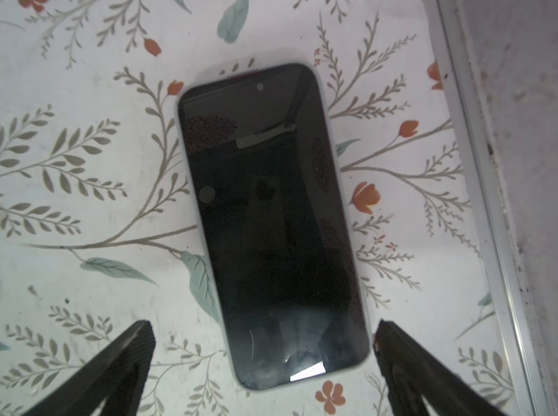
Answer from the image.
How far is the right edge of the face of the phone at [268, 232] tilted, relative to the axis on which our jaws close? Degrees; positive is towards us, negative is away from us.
-1
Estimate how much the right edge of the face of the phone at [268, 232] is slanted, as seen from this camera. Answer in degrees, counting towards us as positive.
-2
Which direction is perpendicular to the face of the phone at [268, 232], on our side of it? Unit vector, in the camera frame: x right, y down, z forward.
[0.08, 0.06, -1.00]
